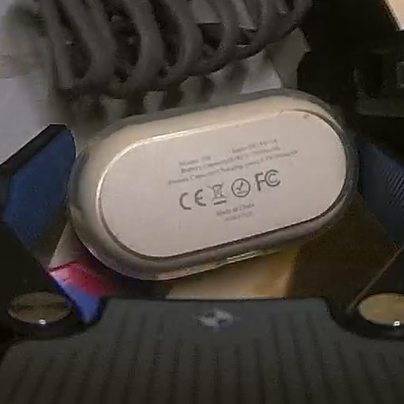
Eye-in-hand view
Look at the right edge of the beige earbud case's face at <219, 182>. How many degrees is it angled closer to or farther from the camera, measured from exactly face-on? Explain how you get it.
Normal (right, down, forward): x=0.16, y=-0.05, z=-0.99
Result: Farther by 11°.
